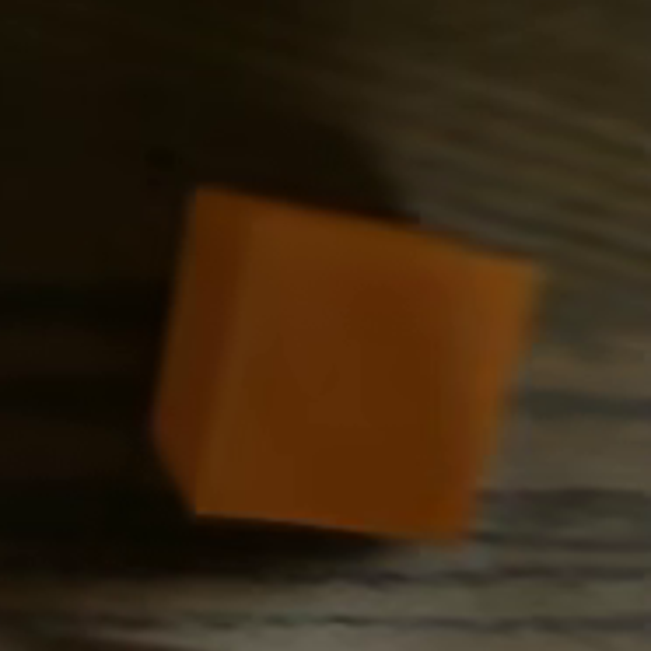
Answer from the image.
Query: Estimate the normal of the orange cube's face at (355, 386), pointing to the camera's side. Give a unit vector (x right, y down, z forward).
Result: [0.29, 0.19, -0.94]
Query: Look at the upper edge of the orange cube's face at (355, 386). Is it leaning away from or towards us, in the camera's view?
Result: Towards us.
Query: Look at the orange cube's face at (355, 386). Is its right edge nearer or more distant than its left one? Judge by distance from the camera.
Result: More distant.
